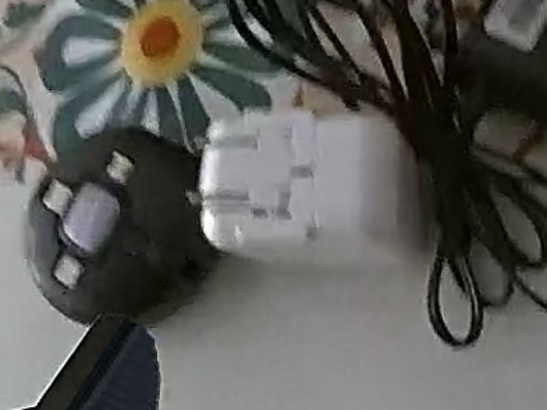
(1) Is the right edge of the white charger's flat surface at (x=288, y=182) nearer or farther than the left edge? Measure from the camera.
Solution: Nearer
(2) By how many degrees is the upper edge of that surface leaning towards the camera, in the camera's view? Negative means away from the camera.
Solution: -14
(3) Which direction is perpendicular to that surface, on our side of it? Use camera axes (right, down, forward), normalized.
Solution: x=-0.33, y=-0.21, z=-0.92
